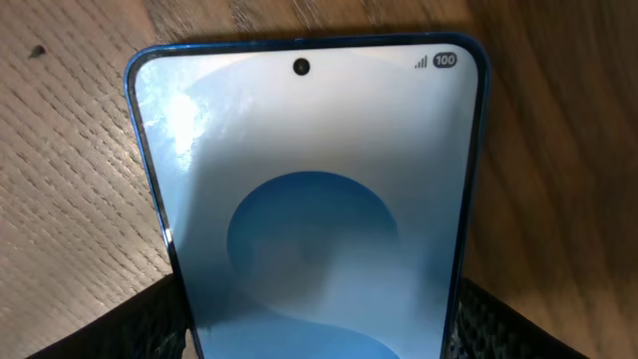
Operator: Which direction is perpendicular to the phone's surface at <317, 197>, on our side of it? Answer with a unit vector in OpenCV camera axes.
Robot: x=-0.02, y=0.35, z=-0.94
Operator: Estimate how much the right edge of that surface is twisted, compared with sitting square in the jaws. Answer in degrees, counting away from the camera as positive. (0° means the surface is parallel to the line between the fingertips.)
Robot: -1
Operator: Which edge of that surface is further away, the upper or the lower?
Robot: Lower
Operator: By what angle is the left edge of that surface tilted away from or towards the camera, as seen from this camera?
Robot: Away by 1 deg
